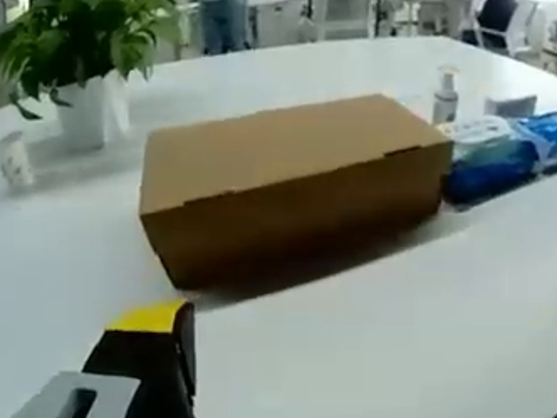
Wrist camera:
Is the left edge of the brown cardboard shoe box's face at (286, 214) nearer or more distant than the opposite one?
nearer
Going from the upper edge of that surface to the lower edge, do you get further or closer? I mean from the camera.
further
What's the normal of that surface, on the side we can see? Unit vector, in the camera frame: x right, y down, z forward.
x=0.26, y=0.59, z=-0.76
